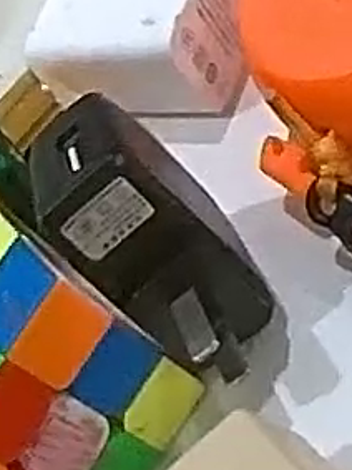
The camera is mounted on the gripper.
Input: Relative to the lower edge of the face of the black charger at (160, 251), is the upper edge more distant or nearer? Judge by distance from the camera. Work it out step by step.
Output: Normal (right, down, forward): x=0.17, y=0.58, z=-0.80
Result: Nearer.
